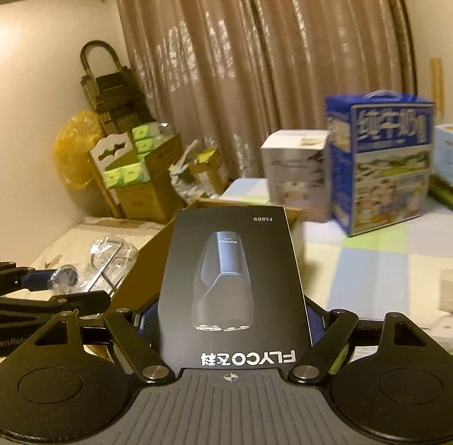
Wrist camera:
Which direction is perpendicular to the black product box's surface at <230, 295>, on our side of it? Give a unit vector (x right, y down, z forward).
[-0.05, -0.74, -0.67]
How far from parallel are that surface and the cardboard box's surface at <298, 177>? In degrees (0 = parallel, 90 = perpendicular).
87°
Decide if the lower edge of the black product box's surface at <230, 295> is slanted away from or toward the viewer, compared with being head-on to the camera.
toward
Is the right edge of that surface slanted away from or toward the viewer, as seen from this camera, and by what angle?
2° toward
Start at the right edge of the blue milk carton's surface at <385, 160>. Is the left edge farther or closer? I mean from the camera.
closer
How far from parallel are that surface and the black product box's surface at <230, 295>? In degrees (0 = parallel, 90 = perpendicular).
80°
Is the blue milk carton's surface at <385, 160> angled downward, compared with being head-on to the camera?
yes
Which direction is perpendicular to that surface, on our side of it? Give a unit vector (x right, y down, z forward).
[0.10, 0.52, -0.85]
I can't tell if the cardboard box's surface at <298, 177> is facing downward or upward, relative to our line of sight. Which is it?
down
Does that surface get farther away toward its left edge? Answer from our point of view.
yes
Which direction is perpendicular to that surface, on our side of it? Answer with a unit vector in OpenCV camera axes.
[-0.46, 0.57, -0.68]
